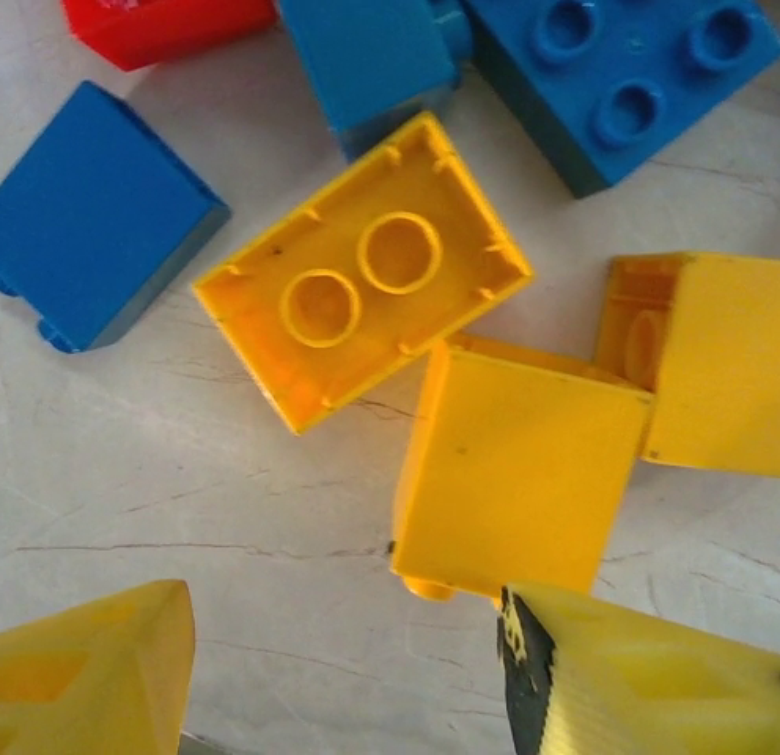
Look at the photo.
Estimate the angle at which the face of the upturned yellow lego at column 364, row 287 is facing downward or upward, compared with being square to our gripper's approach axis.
Up by 16°
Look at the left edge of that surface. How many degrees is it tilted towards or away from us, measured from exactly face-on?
Away by 4°
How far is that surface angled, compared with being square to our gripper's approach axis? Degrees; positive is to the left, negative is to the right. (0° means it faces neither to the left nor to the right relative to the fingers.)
6
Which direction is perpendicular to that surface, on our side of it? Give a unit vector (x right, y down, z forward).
x=-0.02, y=0.17, z=-0.98
